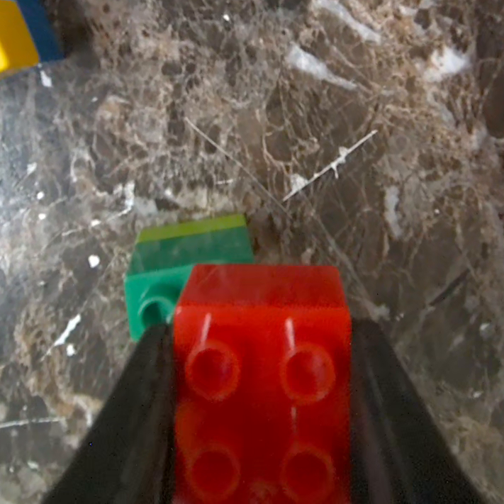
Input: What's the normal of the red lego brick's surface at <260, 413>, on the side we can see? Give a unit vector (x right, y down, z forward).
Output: (-0.02, 0.17, -0.98)
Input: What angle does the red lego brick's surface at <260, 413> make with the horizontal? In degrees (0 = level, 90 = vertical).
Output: 15°.
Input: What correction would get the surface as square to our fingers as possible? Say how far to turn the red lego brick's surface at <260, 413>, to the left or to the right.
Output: Turn it 1° to the left.
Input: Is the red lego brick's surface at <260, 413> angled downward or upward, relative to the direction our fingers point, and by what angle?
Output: 35° upward.
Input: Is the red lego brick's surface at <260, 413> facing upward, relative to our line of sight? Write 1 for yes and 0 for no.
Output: 0
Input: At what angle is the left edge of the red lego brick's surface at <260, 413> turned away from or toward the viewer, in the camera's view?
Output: 0°.
